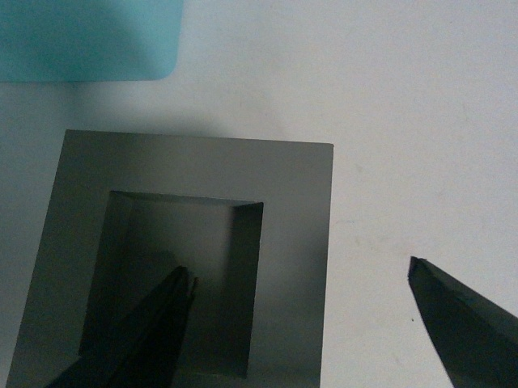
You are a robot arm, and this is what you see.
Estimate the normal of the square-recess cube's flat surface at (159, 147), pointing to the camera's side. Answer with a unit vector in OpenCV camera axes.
[-0.09, -0.23, -0.97]

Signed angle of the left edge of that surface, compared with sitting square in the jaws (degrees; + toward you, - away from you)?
-6

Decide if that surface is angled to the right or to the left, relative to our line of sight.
to the left

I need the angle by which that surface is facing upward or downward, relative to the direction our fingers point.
upward by 42 deg

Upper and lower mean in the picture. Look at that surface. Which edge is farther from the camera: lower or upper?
the upper edge

